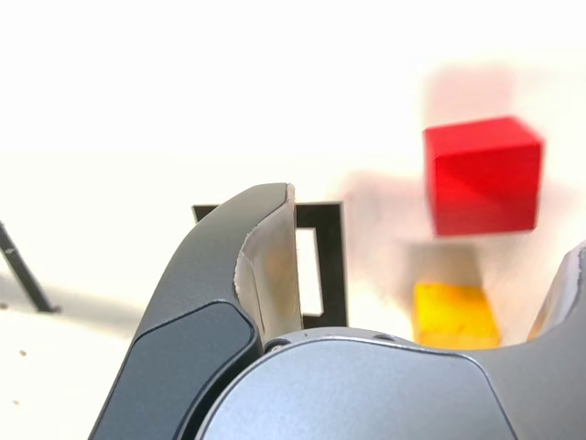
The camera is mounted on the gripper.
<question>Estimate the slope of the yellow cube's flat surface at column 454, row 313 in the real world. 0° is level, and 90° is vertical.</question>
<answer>89 degrees.</answer>
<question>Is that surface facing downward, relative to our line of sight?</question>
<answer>No.</answer>
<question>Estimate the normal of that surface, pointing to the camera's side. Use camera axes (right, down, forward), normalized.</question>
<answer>x=-0.09, y=-0.87, z=-0.48</answer>
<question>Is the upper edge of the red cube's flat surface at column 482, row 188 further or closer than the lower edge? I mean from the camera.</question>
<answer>Closer.</answer>
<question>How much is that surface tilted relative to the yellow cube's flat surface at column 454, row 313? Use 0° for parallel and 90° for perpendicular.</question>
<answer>89 degrees.</answer>
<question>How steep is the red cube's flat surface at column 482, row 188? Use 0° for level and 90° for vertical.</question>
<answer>1 degree.</answer>
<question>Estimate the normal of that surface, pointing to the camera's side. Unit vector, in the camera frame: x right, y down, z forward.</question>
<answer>x=-0.19, y=0.47, z=-0.86</answer>
